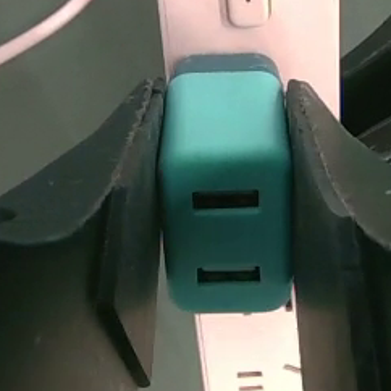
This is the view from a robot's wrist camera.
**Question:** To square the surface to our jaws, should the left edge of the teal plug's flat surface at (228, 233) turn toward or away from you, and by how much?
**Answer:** turn it toward me by 1 degree

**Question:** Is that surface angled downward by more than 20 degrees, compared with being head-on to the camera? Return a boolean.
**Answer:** true

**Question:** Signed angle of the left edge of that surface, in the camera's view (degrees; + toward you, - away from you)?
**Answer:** -1

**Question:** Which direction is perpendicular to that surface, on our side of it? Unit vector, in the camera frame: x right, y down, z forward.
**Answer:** [-0.07, 0.56, -0.83]

